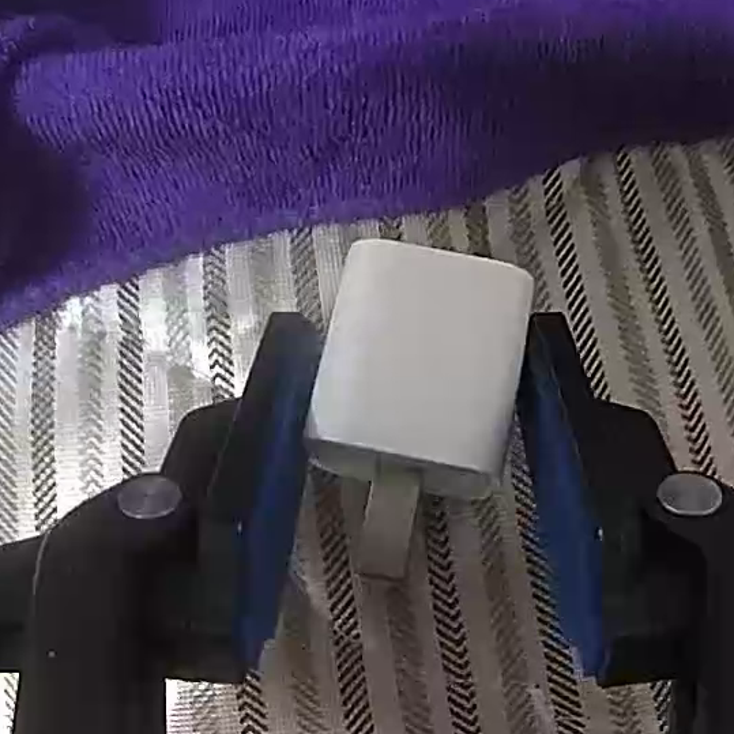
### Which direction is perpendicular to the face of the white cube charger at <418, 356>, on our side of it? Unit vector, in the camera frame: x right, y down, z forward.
(0.01, -0.21, -0.98)

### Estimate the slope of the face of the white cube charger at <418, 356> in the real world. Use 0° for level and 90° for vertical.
4 degrees

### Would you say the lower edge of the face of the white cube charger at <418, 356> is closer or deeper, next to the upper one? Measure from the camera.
closer

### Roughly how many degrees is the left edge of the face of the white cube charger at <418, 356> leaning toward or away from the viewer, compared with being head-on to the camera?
4 degrees toward

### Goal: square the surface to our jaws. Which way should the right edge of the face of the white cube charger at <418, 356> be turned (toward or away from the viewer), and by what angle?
turn it 3 degrees toward the viewer

